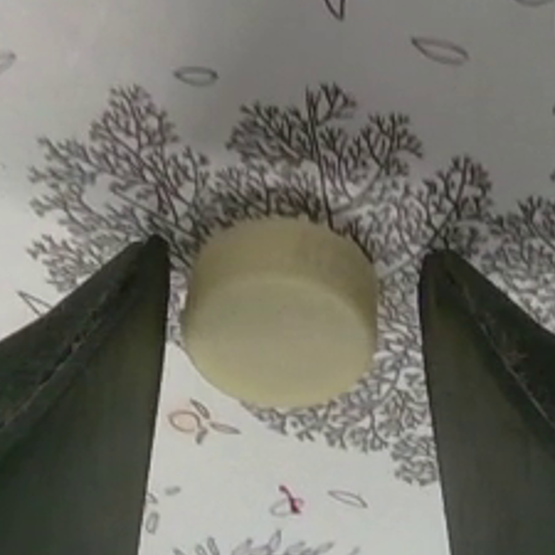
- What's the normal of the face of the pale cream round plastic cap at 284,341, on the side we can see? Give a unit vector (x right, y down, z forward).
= x=-0.09, y=0.67, z=-0.74
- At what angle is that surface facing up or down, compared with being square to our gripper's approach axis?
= 16° up
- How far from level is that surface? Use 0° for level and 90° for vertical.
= 0°
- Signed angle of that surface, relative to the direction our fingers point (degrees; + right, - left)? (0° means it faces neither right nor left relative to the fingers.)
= -4
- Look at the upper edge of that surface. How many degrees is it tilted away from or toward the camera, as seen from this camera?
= 46° toward
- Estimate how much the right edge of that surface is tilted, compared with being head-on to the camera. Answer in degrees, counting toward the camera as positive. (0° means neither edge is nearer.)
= 7
